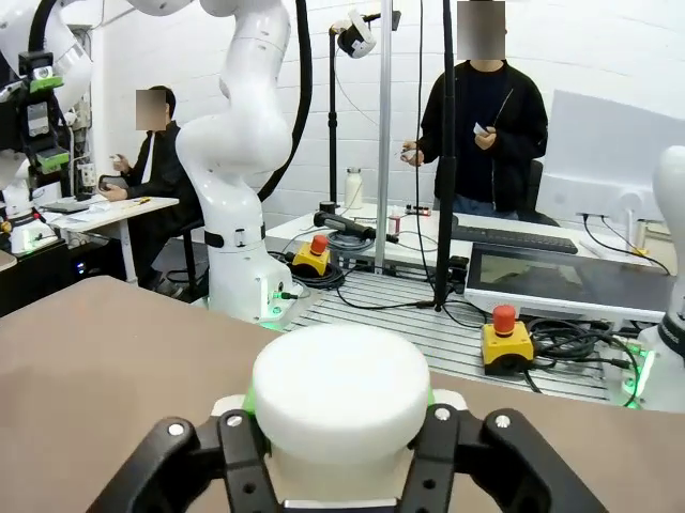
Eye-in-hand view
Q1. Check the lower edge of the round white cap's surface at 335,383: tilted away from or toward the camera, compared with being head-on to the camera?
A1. toward

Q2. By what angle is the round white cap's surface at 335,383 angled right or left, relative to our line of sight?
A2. 3° left

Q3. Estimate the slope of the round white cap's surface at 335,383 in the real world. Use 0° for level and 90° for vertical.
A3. 2°

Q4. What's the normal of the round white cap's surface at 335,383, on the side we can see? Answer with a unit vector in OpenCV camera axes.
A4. [-0.02, -0.94, -0.35]

